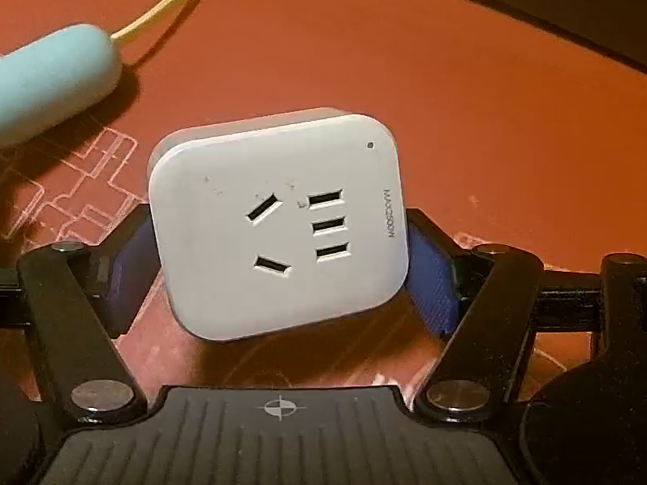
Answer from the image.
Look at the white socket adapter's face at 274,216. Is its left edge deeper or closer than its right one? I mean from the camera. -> closer
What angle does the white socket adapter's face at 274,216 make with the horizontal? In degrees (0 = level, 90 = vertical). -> 41 degrees
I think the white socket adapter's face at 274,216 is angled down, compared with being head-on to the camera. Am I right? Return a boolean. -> true
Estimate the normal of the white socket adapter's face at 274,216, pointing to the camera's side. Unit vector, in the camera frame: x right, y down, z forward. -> x=0.25, y=0.26, z=-0.93
